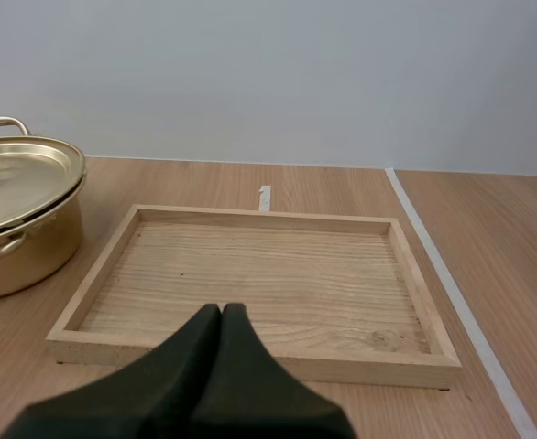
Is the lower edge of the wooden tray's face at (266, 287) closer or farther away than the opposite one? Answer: Closer
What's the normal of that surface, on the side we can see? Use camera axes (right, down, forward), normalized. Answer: x=0.03, y=-0.81, z=-0.59
